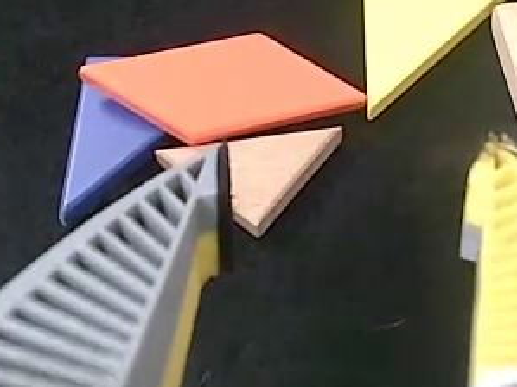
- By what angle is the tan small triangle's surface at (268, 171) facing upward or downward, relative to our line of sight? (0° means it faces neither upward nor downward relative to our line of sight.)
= up by 23°
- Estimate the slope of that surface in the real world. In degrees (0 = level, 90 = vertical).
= 3°
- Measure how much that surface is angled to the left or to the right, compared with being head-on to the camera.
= left by 3°
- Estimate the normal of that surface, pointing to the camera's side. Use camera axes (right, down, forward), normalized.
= (-0.05, -0.37, -0.93)
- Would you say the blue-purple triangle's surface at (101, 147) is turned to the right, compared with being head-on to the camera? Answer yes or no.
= no
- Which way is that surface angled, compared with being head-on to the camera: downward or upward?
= up
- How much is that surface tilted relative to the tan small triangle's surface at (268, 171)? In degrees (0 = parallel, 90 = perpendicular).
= 3°
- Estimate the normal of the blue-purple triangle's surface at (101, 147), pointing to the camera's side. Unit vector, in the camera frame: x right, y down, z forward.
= (-0.10, -0.35, -0.93)
